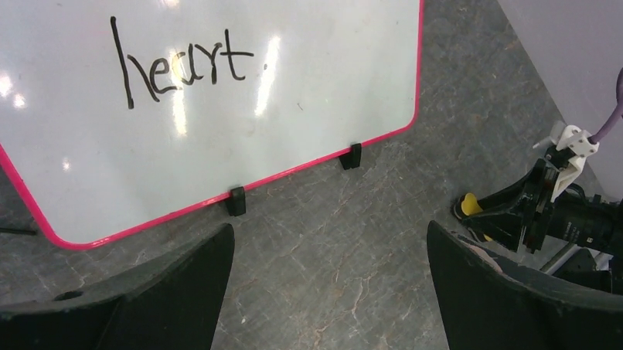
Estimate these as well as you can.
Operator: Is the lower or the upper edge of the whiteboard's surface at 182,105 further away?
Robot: Lower.
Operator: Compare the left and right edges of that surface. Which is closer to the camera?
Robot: Left.
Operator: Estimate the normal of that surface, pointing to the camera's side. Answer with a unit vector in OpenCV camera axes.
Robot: (0.55, 0.32, -0.77)
